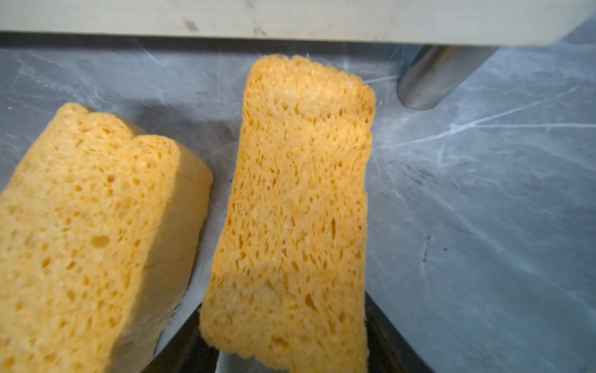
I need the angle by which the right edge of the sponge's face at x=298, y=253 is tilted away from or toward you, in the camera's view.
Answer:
2 degrees away
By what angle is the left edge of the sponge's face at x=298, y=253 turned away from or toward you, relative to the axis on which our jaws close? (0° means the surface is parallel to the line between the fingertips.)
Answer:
1 degree away
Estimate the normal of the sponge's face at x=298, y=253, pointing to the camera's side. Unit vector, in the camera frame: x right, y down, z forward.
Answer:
x=0.03, y=-0.24, z=-0.97
